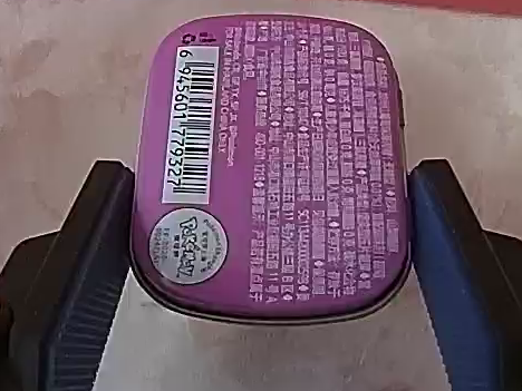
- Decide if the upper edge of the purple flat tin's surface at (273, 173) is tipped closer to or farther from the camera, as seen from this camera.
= Farther.
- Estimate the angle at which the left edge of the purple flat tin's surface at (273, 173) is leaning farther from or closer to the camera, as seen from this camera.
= Closer by 2°.
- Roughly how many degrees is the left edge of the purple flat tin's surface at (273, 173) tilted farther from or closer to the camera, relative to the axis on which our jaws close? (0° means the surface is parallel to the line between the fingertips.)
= Closer by 2°.
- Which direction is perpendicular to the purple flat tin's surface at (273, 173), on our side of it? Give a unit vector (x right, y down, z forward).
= x=0.02, y=-0.35, z=-0.93
